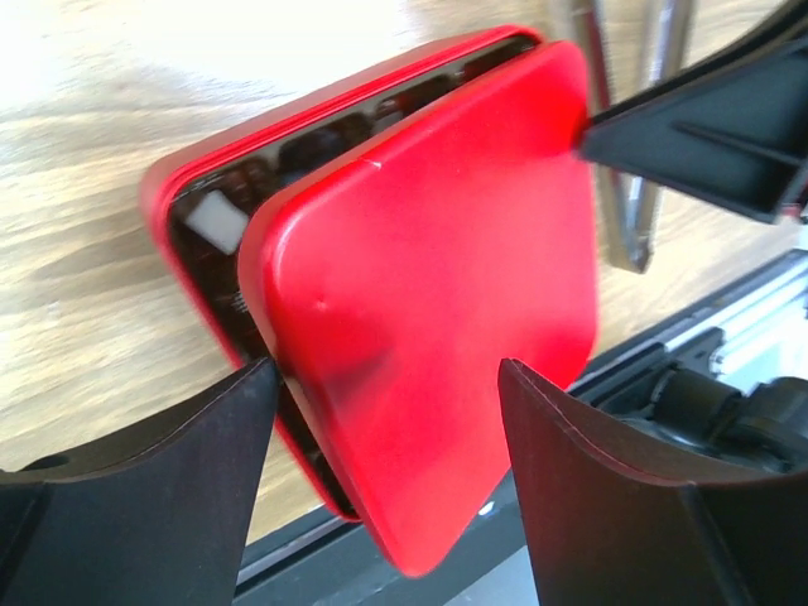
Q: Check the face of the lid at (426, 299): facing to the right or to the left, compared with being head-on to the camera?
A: to the right
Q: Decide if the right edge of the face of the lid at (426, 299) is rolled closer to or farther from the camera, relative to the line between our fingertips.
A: farther from the camera
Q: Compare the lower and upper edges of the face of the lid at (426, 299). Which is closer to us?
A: the upper edge
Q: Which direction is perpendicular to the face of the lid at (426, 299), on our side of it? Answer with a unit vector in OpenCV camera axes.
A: x=0.69, y=0.21, z=-0.69
